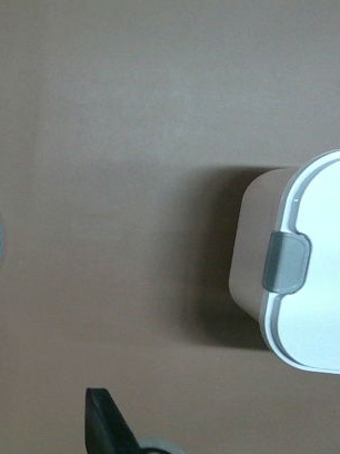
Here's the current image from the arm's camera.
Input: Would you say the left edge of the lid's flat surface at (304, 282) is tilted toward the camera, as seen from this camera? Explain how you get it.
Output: Normal (right, down, forward): [0.35, 0.13, -0.93]
Result: yes
